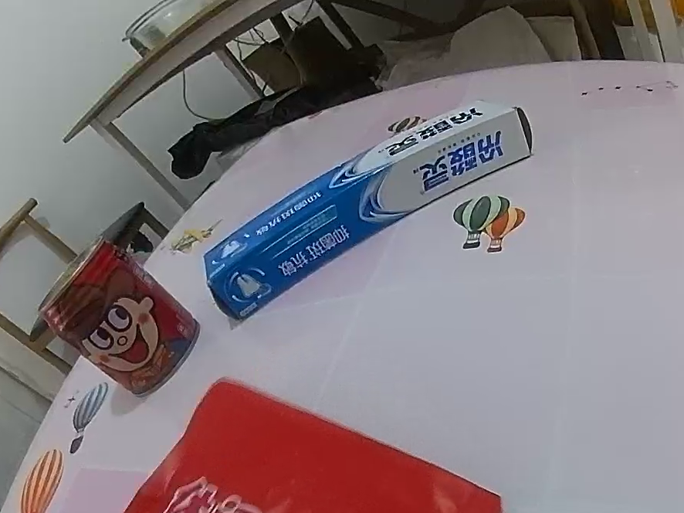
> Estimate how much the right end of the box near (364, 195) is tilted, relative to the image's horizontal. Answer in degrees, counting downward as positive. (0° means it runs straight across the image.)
-29
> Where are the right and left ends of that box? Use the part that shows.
(527, 119) and (212, 296)
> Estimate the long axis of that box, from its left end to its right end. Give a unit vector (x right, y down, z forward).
(0.84, -0.54, 0.02)
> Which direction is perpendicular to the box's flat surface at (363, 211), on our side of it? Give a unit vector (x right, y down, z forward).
(0.25, 0.35, -0.90)
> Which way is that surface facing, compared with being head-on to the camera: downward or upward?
Down.
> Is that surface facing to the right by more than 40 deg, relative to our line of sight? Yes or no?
No.
